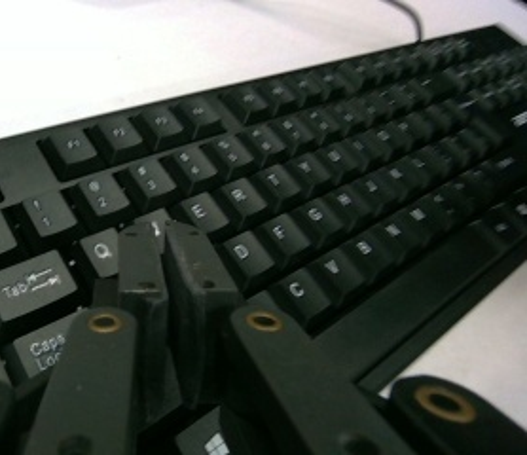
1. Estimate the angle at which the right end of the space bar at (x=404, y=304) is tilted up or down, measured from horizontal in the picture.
40° up
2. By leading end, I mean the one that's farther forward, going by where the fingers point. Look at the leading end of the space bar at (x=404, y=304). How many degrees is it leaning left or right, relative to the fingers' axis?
57° right
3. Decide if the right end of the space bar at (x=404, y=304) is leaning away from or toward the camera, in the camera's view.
Away
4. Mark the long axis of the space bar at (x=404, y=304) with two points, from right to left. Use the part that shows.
(x=485, y=237) and (x=333, y=363)
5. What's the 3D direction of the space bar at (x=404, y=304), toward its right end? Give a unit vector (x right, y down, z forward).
[0.64, -0.34, 0.69]
